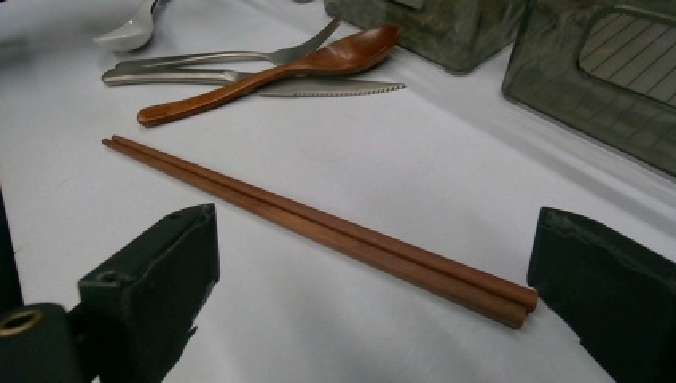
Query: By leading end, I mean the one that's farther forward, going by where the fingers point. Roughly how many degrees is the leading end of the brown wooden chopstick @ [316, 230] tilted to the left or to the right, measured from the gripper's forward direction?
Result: 61 degrees to the left
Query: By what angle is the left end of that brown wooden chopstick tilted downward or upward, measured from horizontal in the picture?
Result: 23 degrees upward
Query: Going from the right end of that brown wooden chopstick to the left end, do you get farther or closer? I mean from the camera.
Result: farther
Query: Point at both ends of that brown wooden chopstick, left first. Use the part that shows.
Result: [105, 139] and [524, 319]
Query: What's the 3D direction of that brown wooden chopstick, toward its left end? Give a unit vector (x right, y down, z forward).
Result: x=-0.86, y=-0.32, z=0.39
